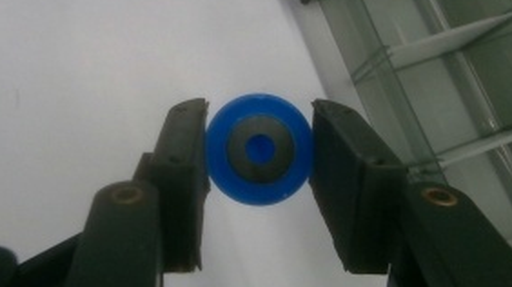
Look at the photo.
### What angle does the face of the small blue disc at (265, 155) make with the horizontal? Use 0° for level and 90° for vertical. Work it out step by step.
Normal (right, down, forward): [0.00, 0.11, -0.99]
Up: [0.15, -0.15, -0.98]
Result: 17 degrees

